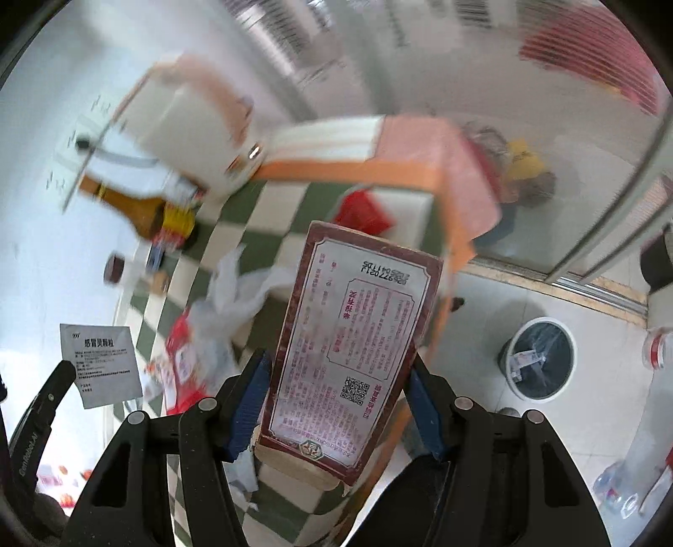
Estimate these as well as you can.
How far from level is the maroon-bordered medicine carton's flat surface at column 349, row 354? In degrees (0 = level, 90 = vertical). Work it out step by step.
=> Normal (right, down, forward): [-0.28, 0.04, -0.96]
Up: [-0.39, -0.29, -0.88]
Result: 20°
